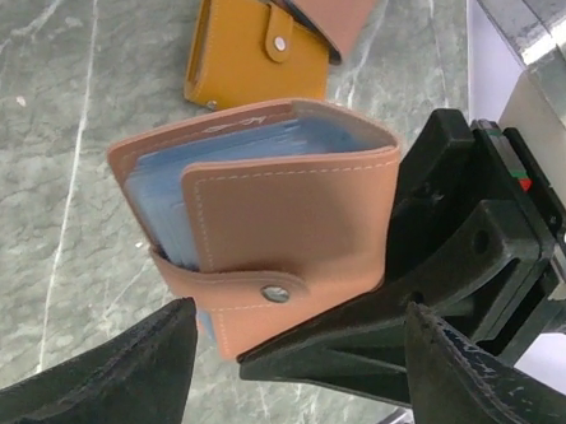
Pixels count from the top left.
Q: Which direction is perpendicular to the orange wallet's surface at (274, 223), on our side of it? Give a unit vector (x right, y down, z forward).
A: x=0.05, y=0.69, z=-0.73
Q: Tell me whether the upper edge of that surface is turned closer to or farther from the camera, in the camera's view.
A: Closer.
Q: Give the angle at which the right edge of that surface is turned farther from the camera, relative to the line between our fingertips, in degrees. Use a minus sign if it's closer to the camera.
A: 6
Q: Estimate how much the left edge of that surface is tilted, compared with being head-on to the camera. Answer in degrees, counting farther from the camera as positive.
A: -3
